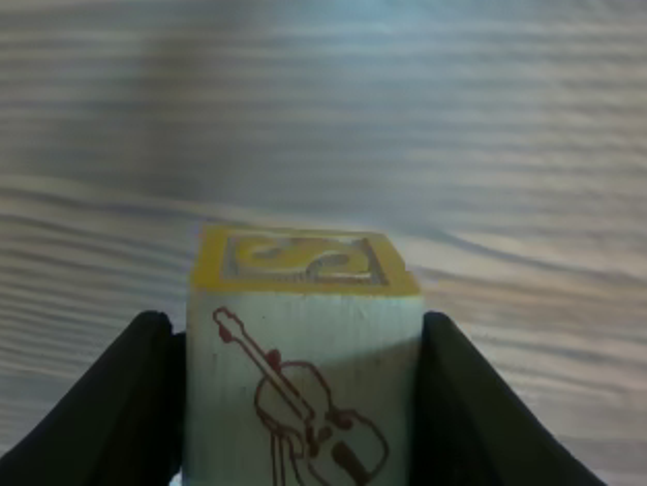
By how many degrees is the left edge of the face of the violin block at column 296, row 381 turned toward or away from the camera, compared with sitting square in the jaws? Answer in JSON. {"direction": "none", "degrees": 0}
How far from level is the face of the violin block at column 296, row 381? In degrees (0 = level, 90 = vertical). 6°
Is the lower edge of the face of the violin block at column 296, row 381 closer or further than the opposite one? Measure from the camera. Further
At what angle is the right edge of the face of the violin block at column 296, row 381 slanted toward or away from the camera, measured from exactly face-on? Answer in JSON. {"direction": "away", "degrees": 2}
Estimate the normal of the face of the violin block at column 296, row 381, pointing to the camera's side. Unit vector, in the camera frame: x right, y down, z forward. [0.07, 0.23, -0.97]
